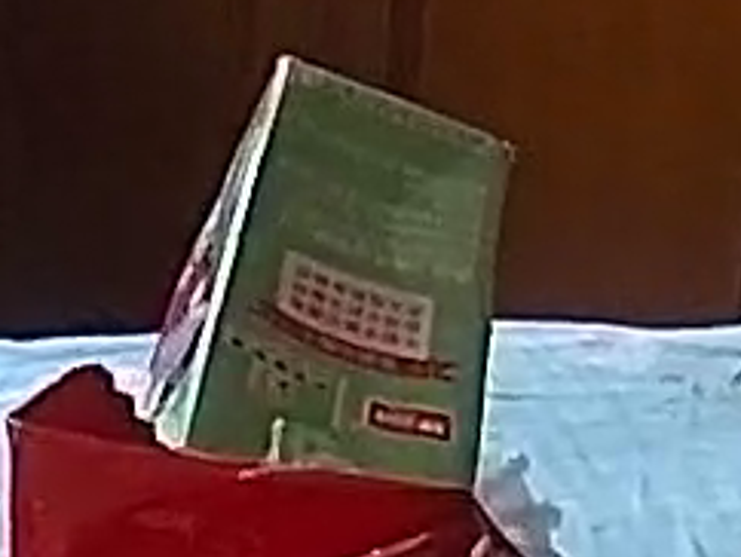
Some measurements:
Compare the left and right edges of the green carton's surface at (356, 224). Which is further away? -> right
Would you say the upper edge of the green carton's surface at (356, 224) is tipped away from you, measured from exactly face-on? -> yes
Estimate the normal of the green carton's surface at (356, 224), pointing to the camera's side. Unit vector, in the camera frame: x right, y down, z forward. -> (0.39, -0.65, -0.65)
